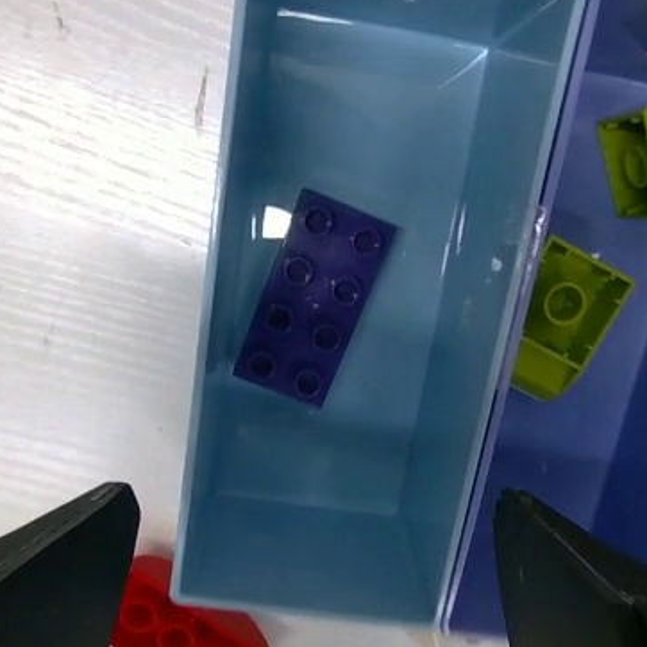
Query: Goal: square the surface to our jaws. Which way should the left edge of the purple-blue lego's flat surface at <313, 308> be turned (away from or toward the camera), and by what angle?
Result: Turn it away from the camera by 7°.
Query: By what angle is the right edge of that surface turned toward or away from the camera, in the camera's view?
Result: Away by 5°.
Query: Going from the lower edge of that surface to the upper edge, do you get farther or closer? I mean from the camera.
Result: Closer.
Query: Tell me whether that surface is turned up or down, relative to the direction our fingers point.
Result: Up.
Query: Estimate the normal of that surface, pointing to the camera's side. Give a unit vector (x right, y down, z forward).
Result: [0.10, 0.18, -0.98]
